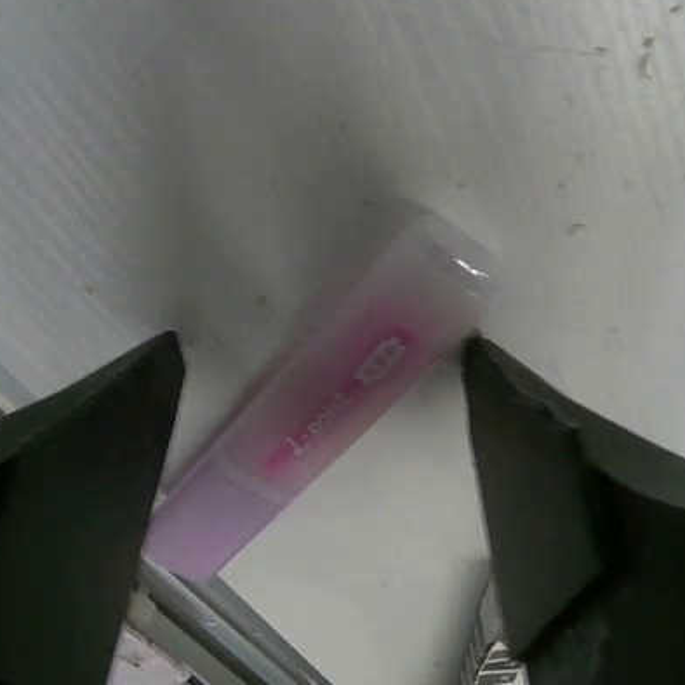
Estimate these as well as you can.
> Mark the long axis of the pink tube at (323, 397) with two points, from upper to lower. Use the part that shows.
(472, 241) and (160, 568)
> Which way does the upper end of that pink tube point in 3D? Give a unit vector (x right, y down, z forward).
(0.63, -0.68, -0.37)
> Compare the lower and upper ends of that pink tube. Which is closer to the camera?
upper
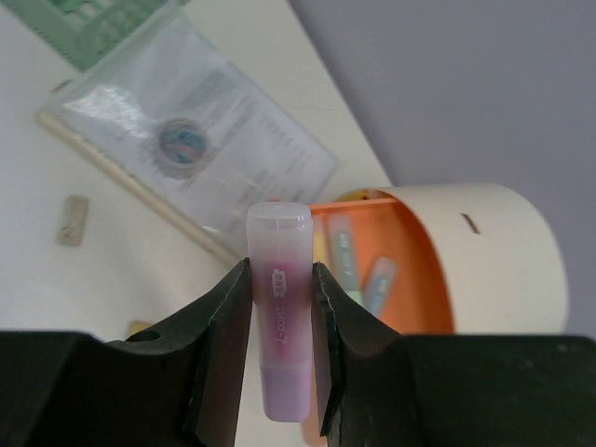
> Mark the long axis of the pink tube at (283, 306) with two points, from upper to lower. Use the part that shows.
(281, 202) and (286, 422)
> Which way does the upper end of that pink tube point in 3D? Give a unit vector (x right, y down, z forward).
(-0.01, -0.93, -0.36)
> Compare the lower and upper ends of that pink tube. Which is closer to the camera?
upper
